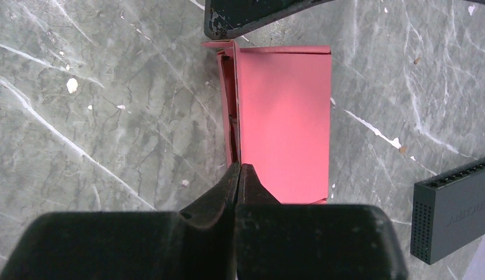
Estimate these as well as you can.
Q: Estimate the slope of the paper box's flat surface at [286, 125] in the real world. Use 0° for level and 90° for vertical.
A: 4°
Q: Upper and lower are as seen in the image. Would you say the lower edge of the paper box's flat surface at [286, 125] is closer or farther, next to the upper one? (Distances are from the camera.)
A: farther
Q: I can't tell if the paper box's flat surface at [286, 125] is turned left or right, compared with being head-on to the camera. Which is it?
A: right
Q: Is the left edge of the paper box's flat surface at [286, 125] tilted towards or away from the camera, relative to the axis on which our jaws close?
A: towards
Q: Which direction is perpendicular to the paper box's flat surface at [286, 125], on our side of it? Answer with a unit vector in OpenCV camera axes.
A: (0.43, 0.18, -0.88)
